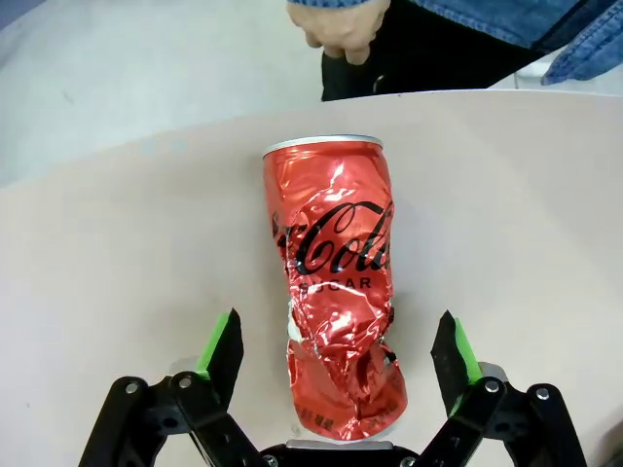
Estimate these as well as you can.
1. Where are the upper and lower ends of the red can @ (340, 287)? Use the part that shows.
(327, 135) and (350, 440)
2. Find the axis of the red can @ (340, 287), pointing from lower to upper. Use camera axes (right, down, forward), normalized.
x=-0.09, y=-0.99, z=-0.08
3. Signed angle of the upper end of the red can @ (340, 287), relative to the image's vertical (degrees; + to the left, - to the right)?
4
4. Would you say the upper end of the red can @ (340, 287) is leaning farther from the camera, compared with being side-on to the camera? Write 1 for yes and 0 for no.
0
